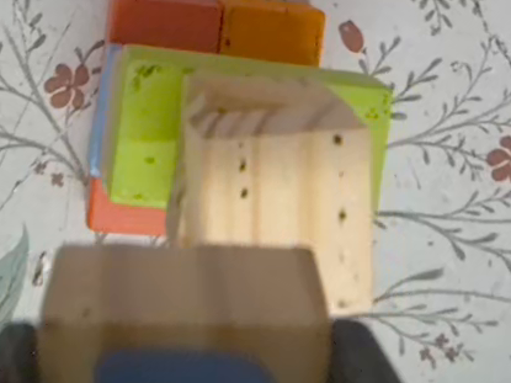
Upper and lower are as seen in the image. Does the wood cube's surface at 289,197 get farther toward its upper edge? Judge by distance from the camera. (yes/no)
No
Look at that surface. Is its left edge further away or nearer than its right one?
Nearer
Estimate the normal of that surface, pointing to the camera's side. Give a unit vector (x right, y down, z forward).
x=0.23, y=0.37, z=-0.90
